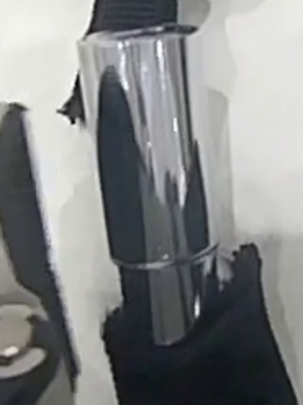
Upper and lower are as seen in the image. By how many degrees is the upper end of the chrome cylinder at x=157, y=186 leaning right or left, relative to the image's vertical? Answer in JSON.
{"direction": "left", "degrees": 9}
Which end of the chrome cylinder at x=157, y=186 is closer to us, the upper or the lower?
the upper end
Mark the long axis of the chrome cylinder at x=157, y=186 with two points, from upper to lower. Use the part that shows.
x=133, y=28 and x=181, y=343
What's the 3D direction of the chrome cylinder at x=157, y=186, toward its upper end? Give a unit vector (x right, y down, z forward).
(-0.15, -0.97, -0.17)
